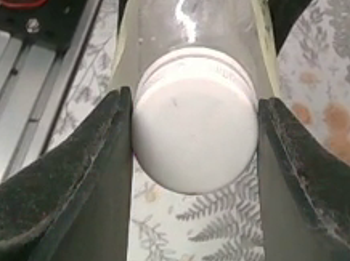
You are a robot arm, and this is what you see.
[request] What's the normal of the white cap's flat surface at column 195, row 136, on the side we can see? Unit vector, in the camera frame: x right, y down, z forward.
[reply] (-0.05, 0.35, -0.94)
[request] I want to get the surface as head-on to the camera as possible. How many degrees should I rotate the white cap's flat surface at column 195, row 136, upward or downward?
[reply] turn it 21 degrees up
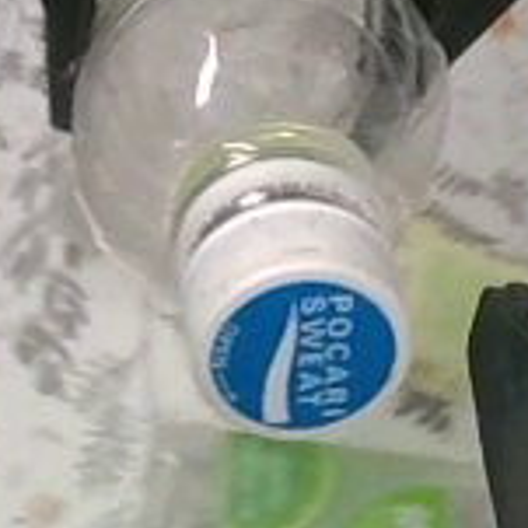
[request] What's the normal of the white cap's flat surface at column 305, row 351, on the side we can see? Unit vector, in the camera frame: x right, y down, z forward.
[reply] (0.14, 0.57, -0.81)
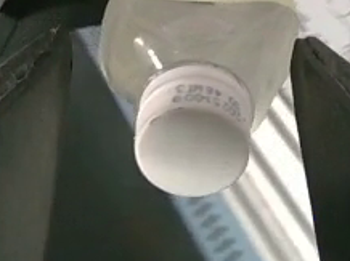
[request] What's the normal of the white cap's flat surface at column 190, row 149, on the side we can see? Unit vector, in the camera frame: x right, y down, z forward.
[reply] (-0.04, 0.55, -0.83)
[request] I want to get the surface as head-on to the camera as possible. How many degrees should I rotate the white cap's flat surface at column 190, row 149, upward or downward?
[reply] turn it 35 degrees up
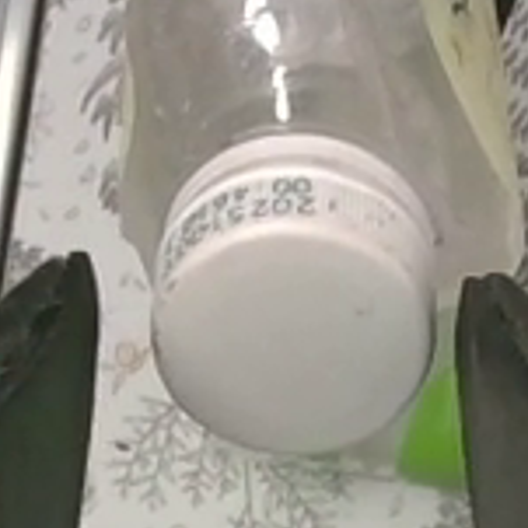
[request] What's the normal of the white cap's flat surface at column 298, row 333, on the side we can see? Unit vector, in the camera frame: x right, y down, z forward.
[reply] (-0.02, 0.53, -0.85)
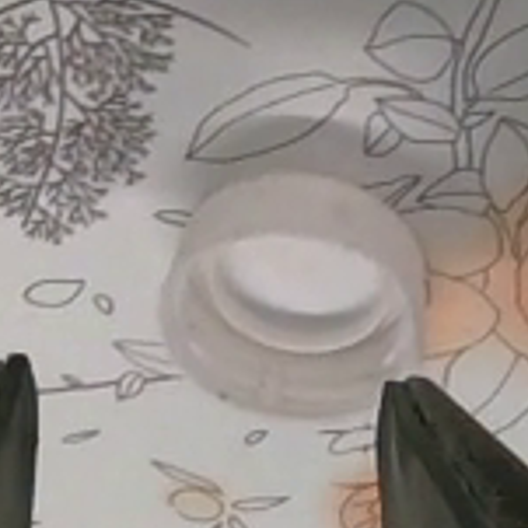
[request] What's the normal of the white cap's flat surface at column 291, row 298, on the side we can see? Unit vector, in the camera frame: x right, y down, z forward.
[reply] (-0.18, 0.67, -0.72)
